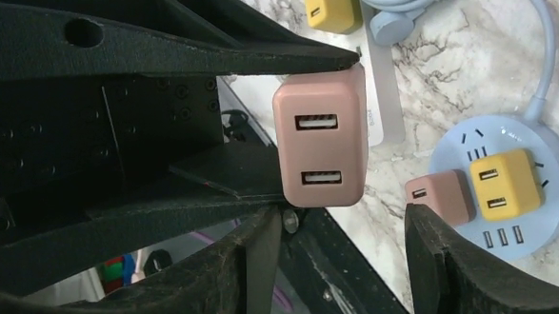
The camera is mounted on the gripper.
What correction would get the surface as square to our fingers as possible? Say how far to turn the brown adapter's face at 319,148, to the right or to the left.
turn it right by 3°
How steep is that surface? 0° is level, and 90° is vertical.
43°
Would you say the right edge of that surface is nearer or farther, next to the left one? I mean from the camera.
nearer
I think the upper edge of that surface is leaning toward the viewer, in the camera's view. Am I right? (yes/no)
yes
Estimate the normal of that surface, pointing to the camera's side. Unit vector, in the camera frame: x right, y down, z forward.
x=-0.22, y=0.38, z=-0.90
